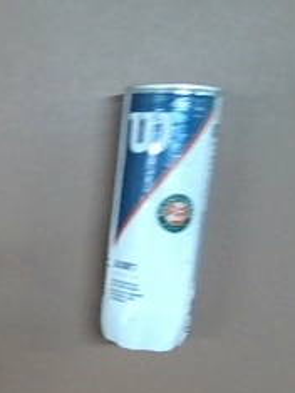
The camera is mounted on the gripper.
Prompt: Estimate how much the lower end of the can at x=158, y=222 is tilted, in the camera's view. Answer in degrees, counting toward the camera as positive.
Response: -7

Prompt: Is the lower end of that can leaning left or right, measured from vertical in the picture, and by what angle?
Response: left by 6 degrees

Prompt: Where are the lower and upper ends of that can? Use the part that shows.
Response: x=144, y=350 and x=172, y=83

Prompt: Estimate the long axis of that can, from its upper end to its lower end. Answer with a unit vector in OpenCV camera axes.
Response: x=-0.07, y=0.99, z=0.08

